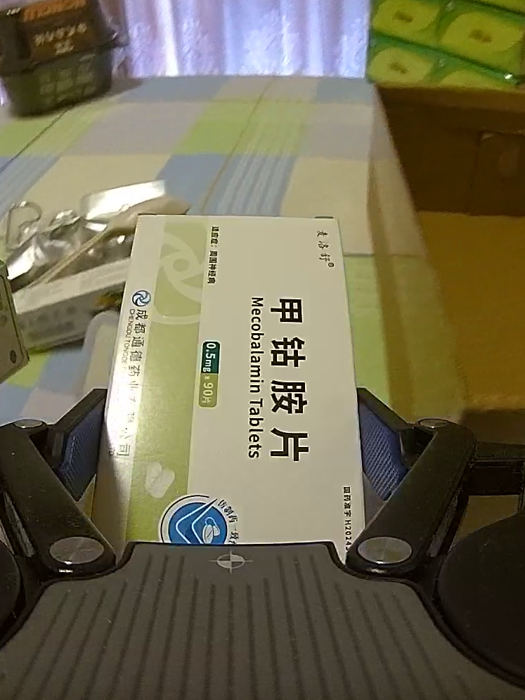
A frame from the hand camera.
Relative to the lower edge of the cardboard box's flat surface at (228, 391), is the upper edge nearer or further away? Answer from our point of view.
Further away.
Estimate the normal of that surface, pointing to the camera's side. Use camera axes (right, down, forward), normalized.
x=0.05, y=-0.47, z=-0.88
